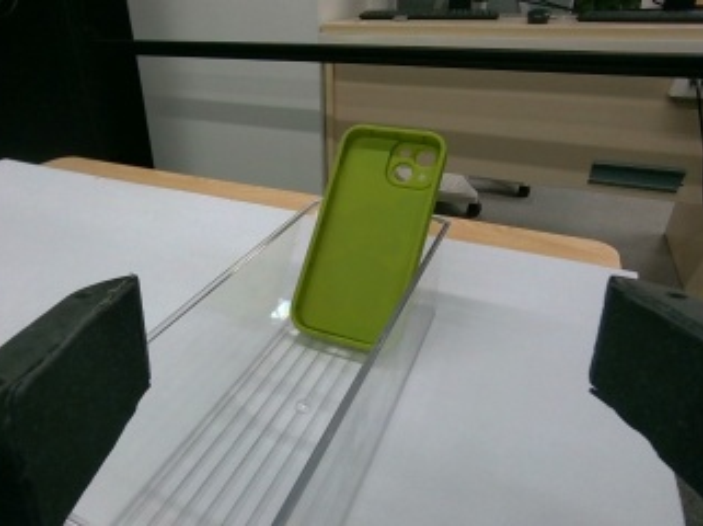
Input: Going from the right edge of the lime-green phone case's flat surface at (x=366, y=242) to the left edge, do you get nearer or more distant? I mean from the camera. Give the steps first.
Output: Normal (right, down, forward): [-0.24, -0.27, -0.93]
Result: More distant
